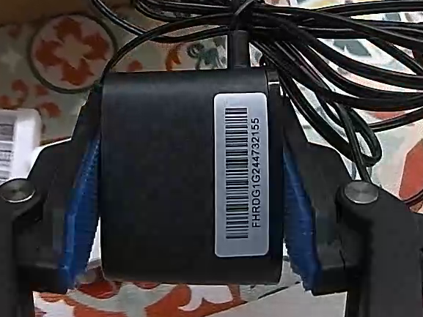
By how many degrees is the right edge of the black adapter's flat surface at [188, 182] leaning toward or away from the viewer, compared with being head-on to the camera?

Toward by 6 deg.

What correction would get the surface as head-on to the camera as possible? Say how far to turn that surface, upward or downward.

Turn it up by 6 deg.

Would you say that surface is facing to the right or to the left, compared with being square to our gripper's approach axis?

Left.

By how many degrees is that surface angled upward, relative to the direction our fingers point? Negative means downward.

33

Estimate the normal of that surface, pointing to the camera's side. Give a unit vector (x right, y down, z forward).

x=-0.06, y=0.05, z=-1.00

